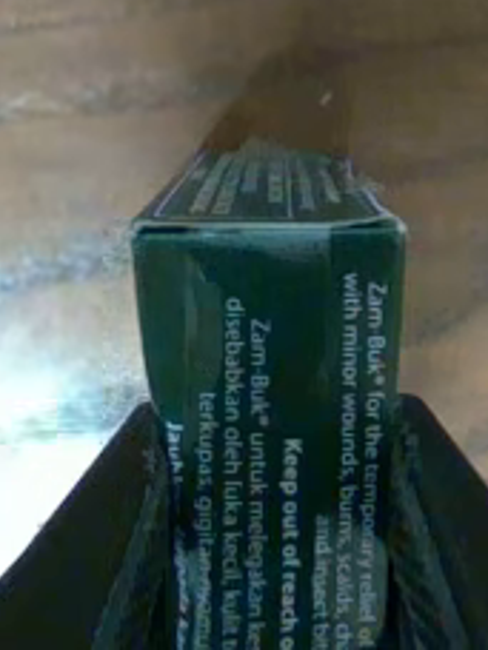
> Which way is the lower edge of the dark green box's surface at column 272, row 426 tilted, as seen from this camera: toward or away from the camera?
away
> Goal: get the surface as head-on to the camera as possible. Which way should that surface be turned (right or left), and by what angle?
turn it 1° left
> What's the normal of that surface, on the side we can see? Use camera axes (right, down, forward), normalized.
x=-0.01, y=0.31, z=-0.95
